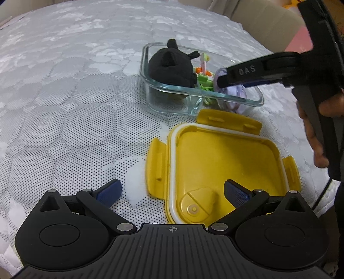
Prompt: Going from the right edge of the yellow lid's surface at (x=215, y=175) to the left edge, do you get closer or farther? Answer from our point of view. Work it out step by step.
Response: Normal (right, down, forward): x=0.24, y=-0.55, z=-0.80
Result: closer

